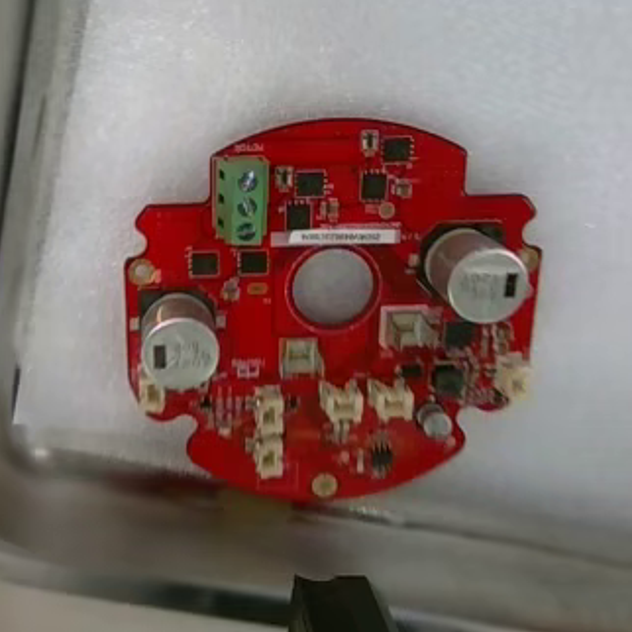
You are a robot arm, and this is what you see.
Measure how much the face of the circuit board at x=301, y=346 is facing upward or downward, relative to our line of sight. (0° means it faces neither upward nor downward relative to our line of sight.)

23 degrees down.

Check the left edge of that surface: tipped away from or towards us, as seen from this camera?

Towards.

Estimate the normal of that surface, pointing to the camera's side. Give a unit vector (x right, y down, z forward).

x=0.21, y=0.35, z=-0.91

